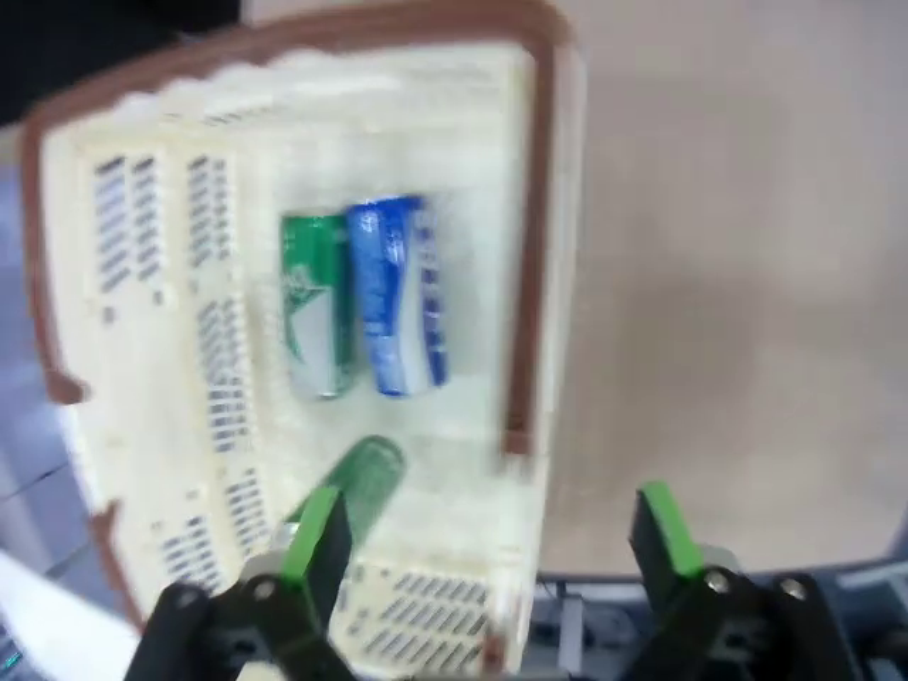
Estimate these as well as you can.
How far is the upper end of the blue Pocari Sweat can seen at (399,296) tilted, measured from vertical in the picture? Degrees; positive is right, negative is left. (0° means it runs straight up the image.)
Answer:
-7
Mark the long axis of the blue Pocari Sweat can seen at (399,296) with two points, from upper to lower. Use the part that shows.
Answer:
(388,197) and (411,395)
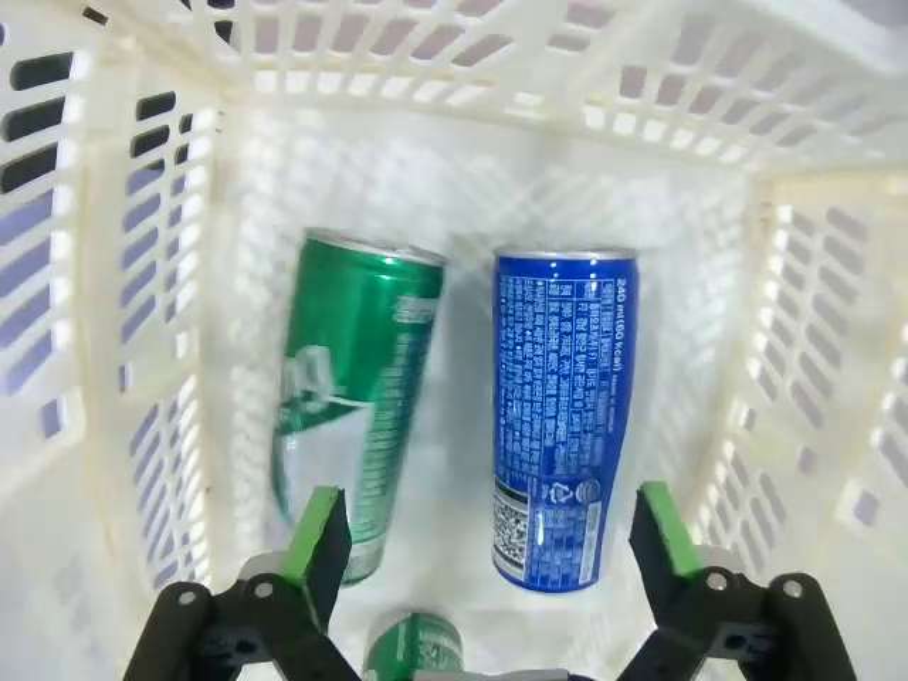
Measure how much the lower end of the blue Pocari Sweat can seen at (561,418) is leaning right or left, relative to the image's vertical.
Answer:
left by 7°
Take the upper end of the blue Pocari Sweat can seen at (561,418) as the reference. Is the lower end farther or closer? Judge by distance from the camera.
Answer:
farther
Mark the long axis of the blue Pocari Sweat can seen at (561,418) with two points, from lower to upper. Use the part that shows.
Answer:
(537,590) and (577,246)
